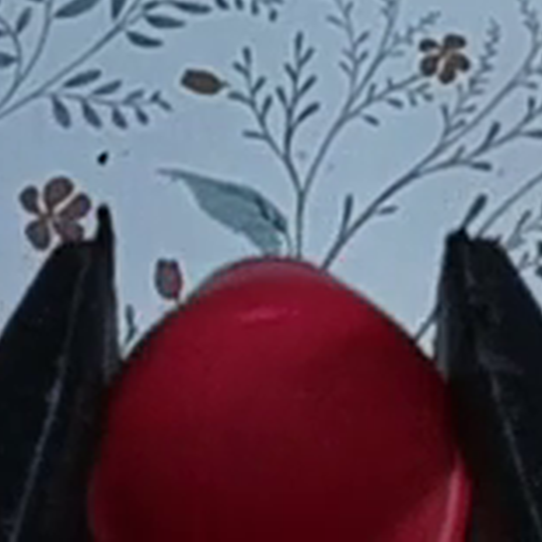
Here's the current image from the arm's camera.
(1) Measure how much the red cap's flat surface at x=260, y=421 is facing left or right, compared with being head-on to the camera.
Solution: left by 1°
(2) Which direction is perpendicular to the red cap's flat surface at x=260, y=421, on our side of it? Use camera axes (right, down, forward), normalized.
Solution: [-0.01, -0.21, -0.98]
